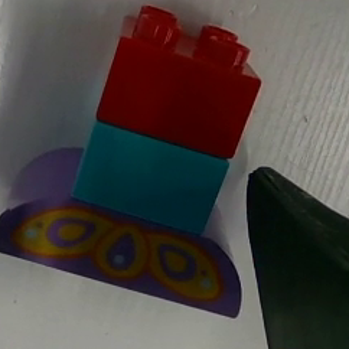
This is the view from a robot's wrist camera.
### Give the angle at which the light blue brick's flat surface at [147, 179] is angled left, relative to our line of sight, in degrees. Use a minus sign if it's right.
0

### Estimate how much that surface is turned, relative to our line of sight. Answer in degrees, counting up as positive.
-25

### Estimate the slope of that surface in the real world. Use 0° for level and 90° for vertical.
1 deg

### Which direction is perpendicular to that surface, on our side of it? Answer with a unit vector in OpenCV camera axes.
(0.04, 0.41, -0.91)

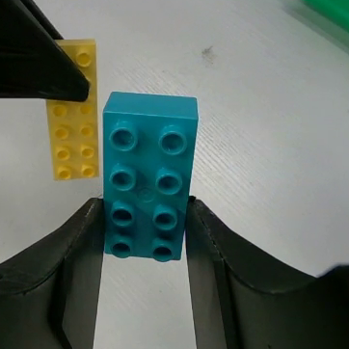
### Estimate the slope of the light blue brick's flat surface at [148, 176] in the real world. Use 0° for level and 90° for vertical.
42 deg

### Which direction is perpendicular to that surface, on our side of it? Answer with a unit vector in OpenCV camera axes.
(-0.02, 0.44, -0.90)

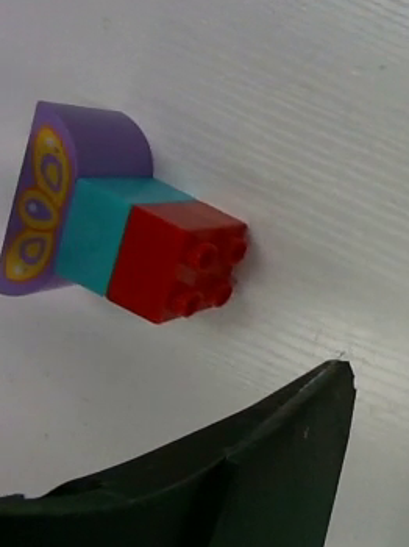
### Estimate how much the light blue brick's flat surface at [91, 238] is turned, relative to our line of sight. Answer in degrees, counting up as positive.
-8

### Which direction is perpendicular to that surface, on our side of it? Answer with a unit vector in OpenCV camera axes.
(-0.56, 0.15, -0.81)

